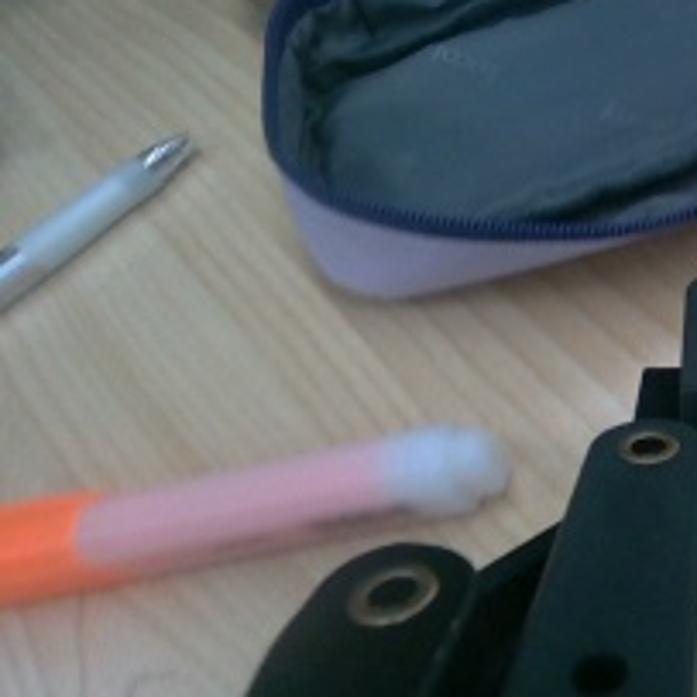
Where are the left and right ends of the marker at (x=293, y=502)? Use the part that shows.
(x=1, y=567) and (x=506, y=456)
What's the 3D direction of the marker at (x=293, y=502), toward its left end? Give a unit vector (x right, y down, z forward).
x=-0.89, y=0.19, z=0.42
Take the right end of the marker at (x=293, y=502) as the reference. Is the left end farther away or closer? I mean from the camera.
Farther away
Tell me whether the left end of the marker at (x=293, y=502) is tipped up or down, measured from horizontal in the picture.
Down
